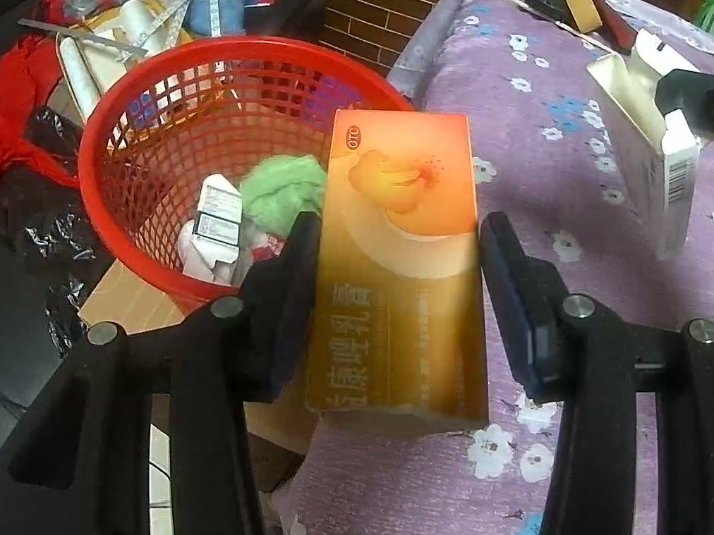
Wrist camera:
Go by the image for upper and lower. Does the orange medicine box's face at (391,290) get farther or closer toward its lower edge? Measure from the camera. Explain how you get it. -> Normal (right, down, forward): x=0.03, y=-0.36, z=-0.93
Result: Closer.
